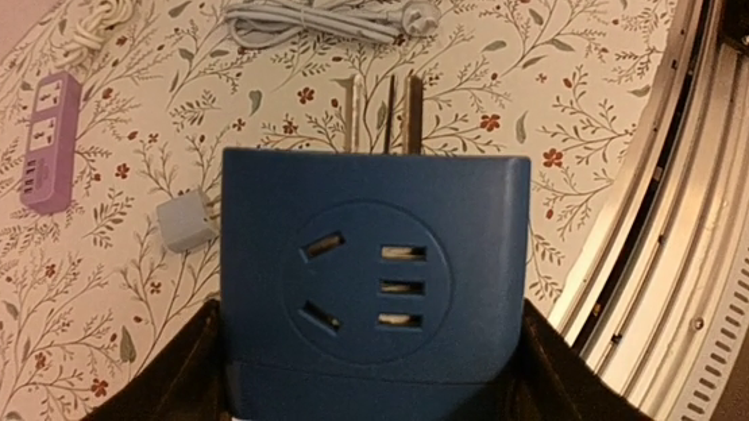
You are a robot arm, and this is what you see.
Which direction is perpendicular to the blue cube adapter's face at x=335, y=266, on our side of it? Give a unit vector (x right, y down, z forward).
x=-0.12, y=0.08, z=-0.99
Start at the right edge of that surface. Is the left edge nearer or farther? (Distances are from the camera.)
Farther.
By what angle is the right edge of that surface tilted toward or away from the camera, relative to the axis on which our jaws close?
Toward the camera by 8 degrees.
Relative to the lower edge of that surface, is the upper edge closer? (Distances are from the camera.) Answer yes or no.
Yes.
